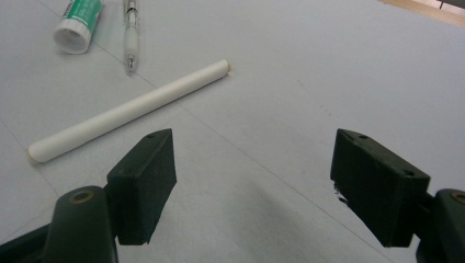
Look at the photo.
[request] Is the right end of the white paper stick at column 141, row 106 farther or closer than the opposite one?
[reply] Farther.
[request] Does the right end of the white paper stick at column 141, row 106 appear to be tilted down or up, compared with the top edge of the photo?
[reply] Up.
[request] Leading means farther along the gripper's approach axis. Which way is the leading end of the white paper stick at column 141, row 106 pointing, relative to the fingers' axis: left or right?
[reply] Right.
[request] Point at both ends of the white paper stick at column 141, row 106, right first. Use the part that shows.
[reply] column 230, row 66 and column 30, row 157
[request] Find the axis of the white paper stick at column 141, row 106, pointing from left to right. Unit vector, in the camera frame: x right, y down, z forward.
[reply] [0.78, -0.47, 0.41]
